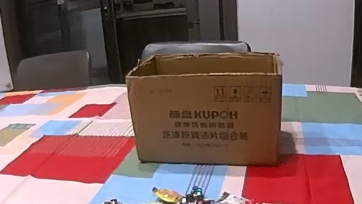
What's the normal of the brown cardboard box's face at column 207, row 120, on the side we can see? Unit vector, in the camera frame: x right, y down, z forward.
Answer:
(-0.24, 0.37, -0.90)
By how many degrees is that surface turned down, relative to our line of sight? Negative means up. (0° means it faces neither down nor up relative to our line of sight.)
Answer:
26
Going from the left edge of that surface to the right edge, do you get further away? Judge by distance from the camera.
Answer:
No.
